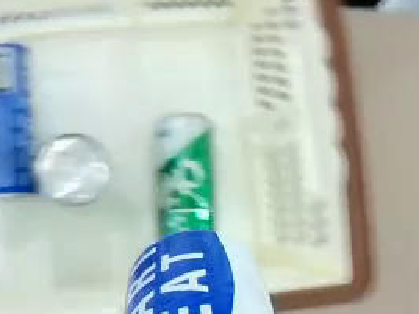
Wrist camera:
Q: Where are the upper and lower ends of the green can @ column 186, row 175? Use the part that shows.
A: column 184, row 114 and column 187, row 235
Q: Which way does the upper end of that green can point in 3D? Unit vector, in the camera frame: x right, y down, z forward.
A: [-0.02, -0.99, 0.11]
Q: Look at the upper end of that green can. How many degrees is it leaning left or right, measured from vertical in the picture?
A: 1 degree left.
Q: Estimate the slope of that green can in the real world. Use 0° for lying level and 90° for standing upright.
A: 1 degree.
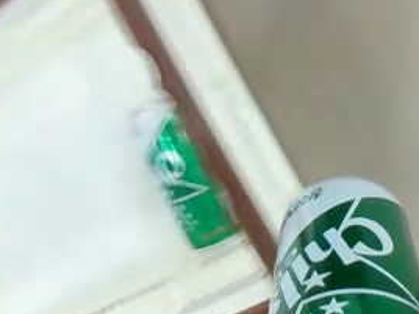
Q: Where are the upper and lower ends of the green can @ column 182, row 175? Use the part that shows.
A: column 149, row 106 and column 216, row 243
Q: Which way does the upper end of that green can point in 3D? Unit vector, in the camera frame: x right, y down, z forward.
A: [-0.42, -0.89, -0.16]
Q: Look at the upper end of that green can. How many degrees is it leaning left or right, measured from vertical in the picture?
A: 26 degrees left.
